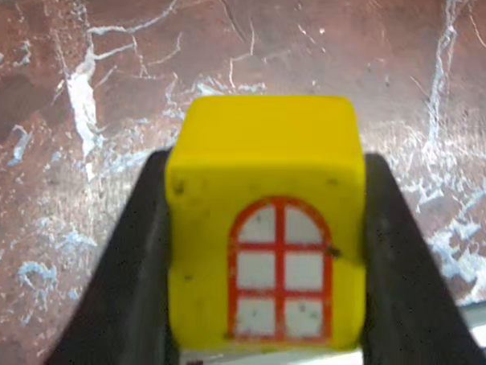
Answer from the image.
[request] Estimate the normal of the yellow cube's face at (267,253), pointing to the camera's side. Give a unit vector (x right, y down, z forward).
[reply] [-0.06, 0.51, -0.86]
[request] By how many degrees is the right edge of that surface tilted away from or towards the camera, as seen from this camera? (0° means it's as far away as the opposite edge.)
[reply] towards the camera by 1°
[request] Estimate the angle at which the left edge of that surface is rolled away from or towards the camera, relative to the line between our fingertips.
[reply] 0°
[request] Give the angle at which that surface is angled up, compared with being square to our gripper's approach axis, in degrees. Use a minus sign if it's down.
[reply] 23
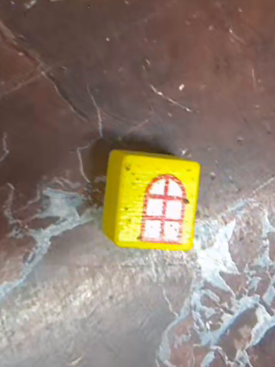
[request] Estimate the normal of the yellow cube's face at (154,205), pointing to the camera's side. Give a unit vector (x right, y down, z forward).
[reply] [0.29, 0.14, -0.95]
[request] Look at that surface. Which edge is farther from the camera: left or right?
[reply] the right edge
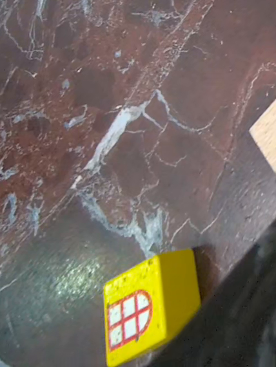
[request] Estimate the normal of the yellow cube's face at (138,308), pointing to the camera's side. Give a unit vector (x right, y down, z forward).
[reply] [-0.74, -0.05, -0.67]
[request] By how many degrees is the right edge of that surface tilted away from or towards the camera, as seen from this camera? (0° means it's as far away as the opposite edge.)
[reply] towards the camera by 47°
